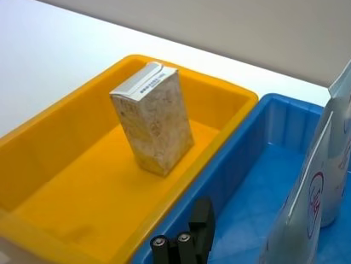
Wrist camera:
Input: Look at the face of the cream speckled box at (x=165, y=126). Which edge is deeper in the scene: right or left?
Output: right
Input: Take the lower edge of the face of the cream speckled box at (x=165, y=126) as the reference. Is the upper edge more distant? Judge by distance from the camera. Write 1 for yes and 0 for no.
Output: 0
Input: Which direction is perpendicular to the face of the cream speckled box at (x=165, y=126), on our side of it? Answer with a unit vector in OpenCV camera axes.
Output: (0.80, 0.30, -0.52)
